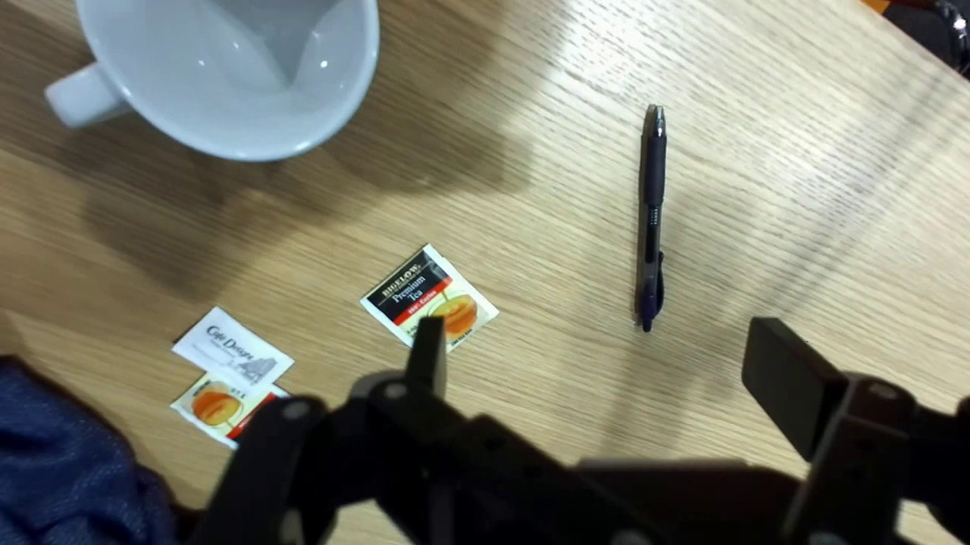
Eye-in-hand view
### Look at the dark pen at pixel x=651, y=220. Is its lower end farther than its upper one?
Yes

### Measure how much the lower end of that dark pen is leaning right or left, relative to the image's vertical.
1 degree left

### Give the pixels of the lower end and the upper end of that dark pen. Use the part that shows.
x=648, y=331 and x=654, y=104

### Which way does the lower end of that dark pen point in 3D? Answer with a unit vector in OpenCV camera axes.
[0.12, 0.88, 0.46]

